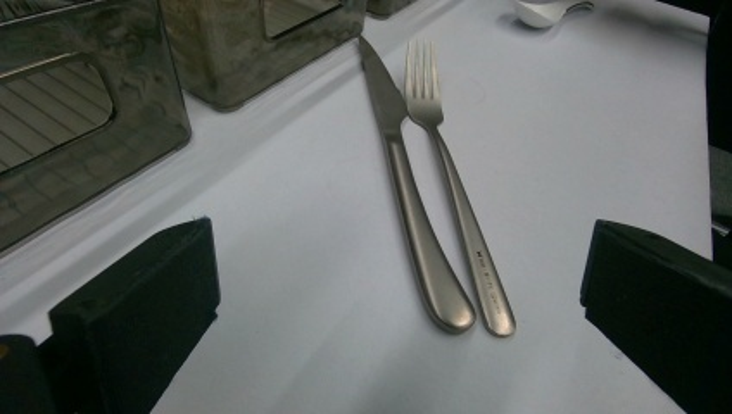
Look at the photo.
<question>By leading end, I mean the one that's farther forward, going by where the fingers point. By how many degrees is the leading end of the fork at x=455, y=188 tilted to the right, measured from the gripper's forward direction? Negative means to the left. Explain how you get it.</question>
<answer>Ends: upper x=405, y=45; lower x=506, y=335
Axis, lower to upper (right, down, forward): x=-0.12, y=-0.78, z=0.61
Fingers: x=0.00, y=-0.30, z=0.95
Result: -8</answer>
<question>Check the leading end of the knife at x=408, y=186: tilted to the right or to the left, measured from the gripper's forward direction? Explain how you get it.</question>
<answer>Ends: upper x=365, y=34; lower x=449, y=335
Axis, lower to upper (right, down, forward): x=-0.13, y=-0.77, z=0.63
Fingers: x=0.00, y=-0.30, z=0.95
Result: left</answer>
